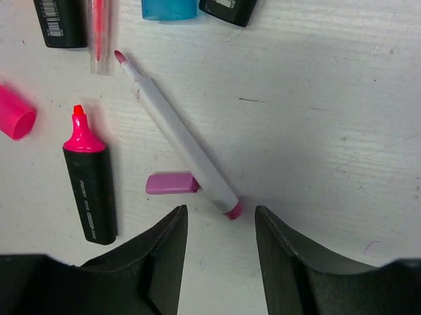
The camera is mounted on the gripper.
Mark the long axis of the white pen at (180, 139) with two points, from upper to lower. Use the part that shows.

(117, 49) and (236, 218)

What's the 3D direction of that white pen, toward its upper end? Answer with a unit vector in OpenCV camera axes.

x=-0.57, y=-0.82, z=-0.03

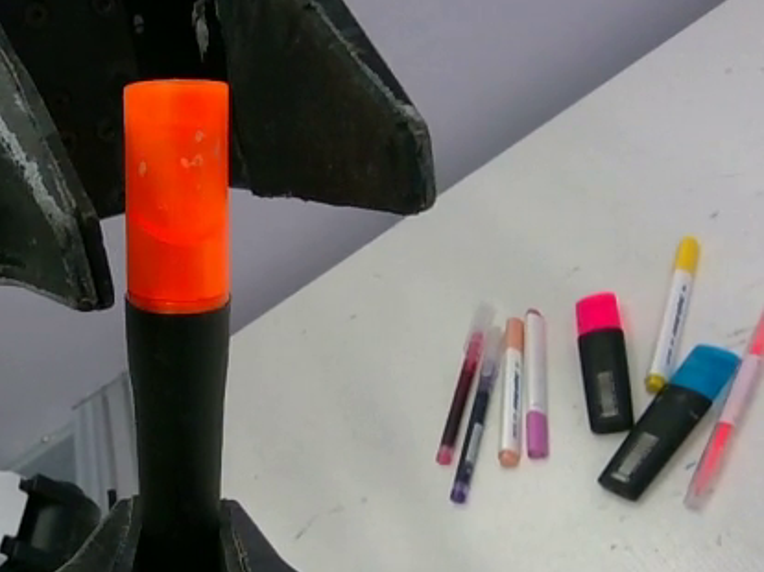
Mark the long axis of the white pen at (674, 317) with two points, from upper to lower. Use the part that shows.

(693, 237) and (656, 394)

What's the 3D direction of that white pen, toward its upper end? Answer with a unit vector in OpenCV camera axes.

x=0.32, y=-0.74, z=0.60

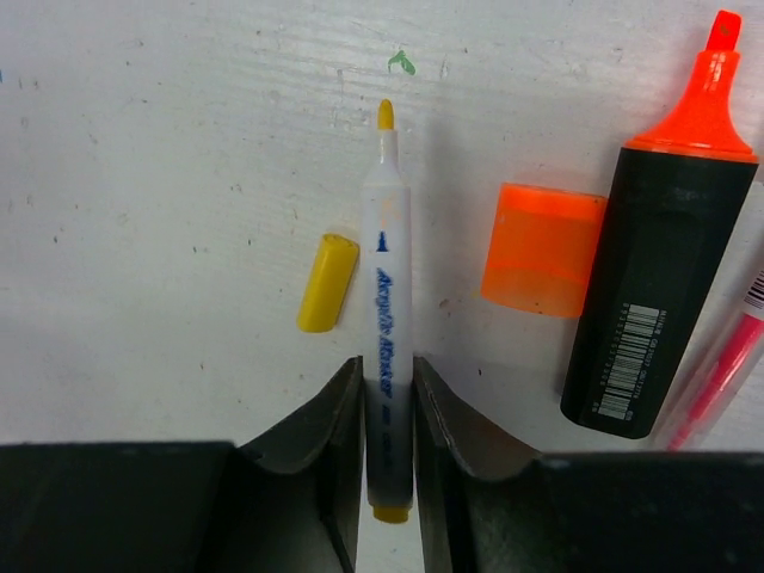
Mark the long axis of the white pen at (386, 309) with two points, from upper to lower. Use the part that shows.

(382, 100) and (391, 522)

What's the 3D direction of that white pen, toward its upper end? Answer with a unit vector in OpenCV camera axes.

x=-0.02, y=-0.99, z=-0.16

